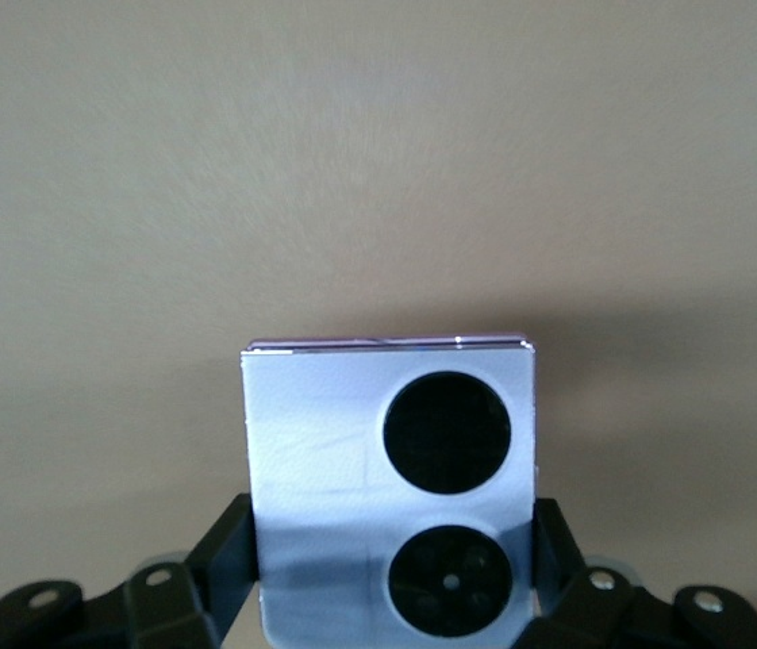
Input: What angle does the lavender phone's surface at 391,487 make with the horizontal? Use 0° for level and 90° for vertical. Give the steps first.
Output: Normal (right, down, forward): (-0.09, 0.10, -0.99)
Up: (-0.09, 0.13, -0.99)
Result: 2°.
